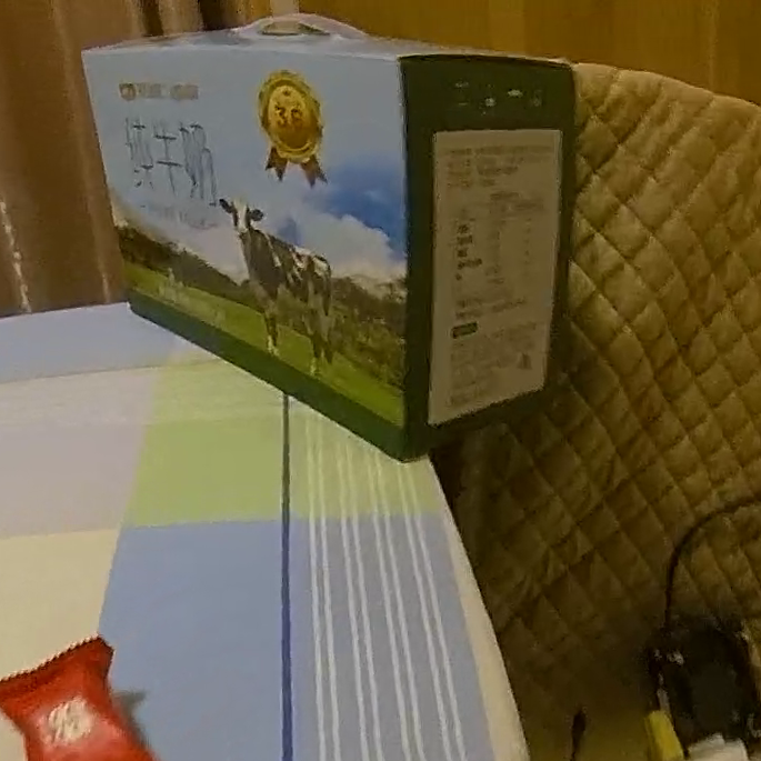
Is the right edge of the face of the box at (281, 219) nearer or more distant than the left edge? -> nearer
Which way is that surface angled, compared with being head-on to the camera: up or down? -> down
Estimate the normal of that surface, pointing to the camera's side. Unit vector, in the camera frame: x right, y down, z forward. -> (-0.73, 0.27, -0.62)
